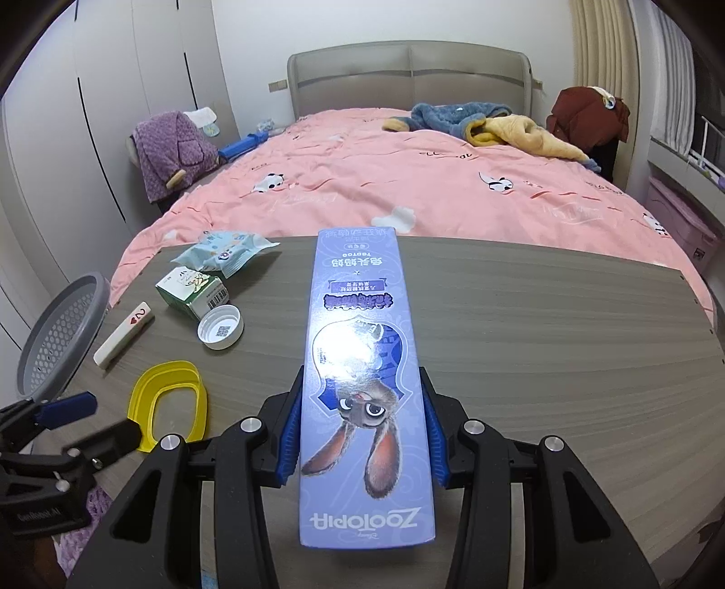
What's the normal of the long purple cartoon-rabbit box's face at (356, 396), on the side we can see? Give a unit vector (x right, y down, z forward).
x=-0.04, y=-0.64, z=-0.77

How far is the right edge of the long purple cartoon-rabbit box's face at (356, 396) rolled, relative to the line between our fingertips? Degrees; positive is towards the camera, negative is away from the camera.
3

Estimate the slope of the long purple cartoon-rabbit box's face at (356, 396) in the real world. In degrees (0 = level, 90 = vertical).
7 degrees

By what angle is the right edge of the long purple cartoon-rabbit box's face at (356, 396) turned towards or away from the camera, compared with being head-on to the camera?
4 degrees towards the camera

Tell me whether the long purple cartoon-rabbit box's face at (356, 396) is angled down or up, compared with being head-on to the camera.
Up

